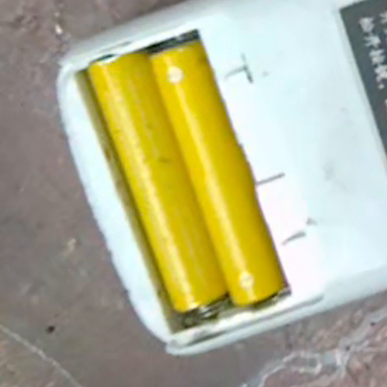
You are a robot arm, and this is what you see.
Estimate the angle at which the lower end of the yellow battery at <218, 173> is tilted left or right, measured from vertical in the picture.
20 degrees right
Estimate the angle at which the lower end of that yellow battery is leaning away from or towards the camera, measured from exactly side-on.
7 degrees away
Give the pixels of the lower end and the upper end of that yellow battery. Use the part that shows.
<264, 302> and <172, 45>
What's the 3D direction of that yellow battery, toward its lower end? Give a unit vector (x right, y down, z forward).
x=0.36, y=0.92, z=0.14
